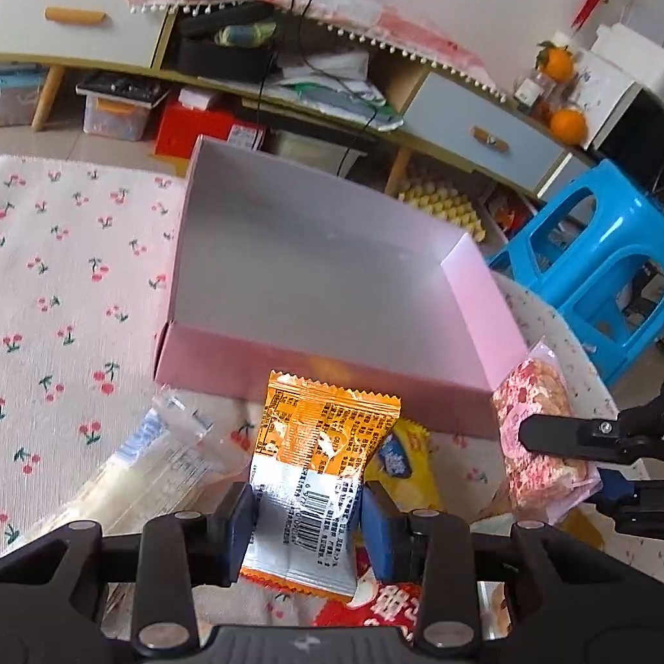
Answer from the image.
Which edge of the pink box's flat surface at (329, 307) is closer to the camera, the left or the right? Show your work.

Normal (right, down, forward): (0.44, -0.63, -0.64)
Result: the left edge

